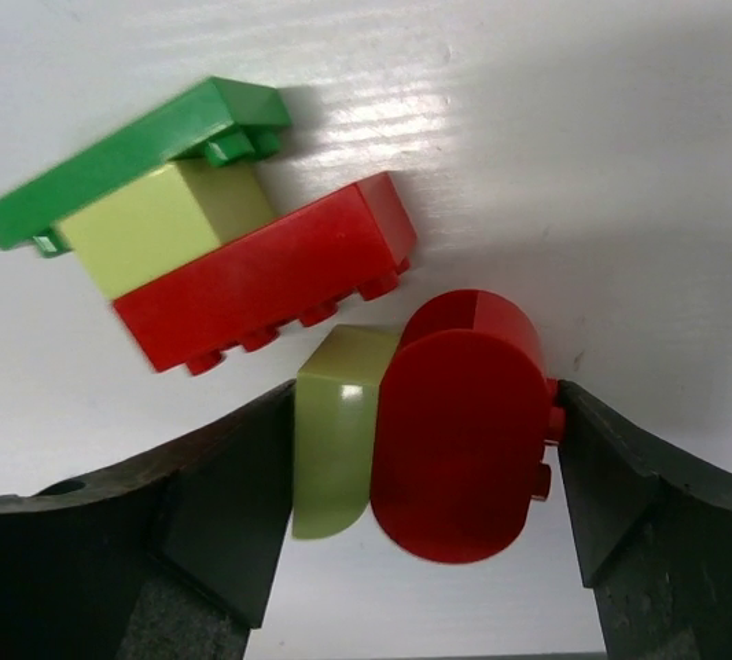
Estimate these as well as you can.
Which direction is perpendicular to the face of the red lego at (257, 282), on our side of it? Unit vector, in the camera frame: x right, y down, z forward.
x=-0.22, y=0.34, z=-0.91
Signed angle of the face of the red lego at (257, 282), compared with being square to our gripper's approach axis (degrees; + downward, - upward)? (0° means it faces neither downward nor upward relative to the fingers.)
-30
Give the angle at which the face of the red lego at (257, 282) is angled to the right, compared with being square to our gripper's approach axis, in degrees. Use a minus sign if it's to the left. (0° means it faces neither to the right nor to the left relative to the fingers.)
-4
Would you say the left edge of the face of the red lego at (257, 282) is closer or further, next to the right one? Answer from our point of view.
further
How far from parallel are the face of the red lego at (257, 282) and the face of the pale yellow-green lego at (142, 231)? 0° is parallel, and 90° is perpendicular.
0°
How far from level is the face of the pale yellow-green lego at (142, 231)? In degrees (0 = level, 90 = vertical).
1°
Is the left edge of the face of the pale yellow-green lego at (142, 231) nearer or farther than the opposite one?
farther
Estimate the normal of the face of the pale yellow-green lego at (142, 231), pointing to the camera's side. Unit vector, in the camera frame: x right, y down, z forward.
x=-0.22, y=0.33, z=-0.92
